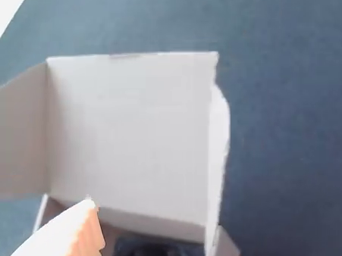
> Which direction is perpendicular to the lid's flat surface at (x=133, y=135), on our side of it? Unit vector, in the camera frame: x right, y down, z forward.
[-0.40, 0.09, -0.91]
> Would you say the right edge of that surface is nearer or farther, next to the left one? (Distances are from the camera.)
nearer
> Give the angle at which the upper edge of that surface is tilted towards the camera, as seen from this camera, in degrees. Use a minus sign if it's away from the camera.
7
